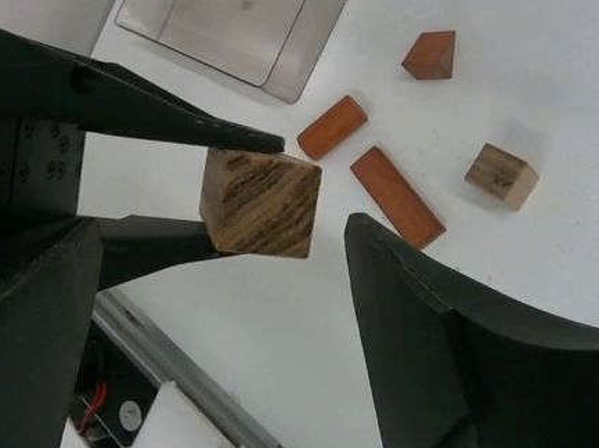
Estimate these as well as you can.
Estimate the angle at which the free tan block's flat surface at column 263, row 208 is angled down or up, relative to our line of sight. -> 13 deg down
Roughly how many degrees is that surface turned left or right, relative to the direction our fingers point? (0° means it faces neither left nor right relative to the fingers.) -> 13 deg right
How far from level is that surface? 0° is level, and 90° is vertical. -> 48 deg
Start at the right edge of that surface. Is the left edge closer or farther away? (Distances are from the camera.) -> closer
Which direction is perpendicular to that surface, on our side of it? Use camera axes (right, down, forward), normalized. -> (0.26, 0.24, -0.93)
